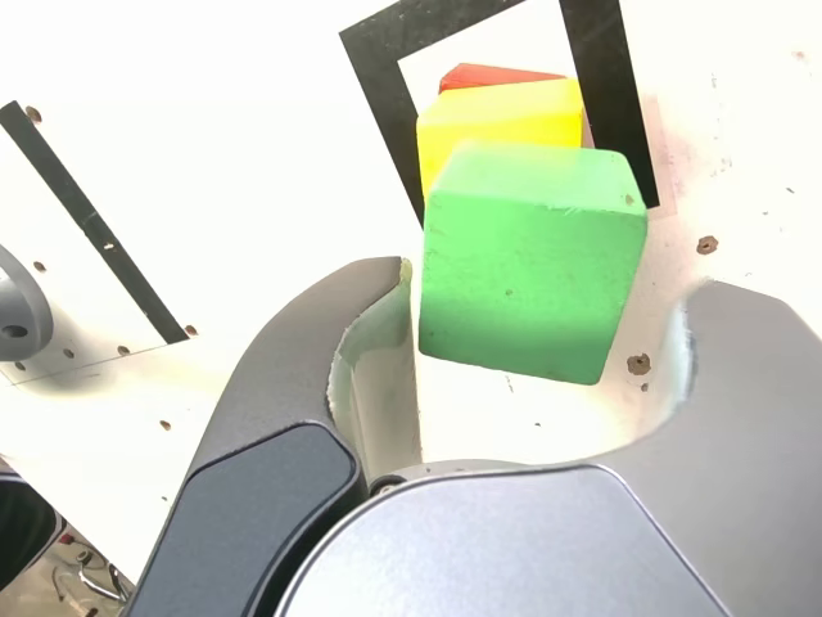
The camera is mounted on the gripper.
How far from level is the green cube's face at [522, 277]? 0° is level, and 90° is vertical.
7°

